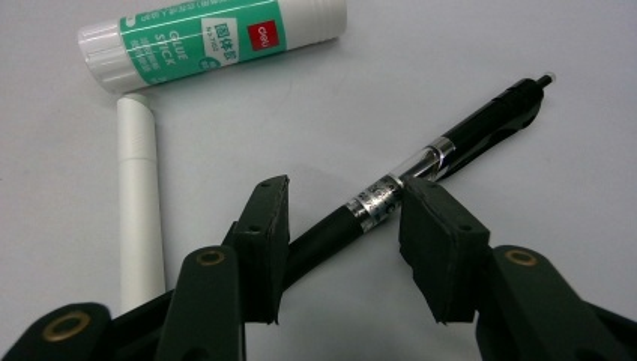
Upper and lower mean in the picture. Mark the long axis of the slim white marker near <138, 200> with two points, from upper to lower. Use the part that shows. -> <133, 95> and <144, 308>
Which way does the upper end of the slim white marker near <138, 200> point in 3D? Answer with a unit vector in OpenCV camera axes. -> x=-0.21, y=-0.93, z=0.30
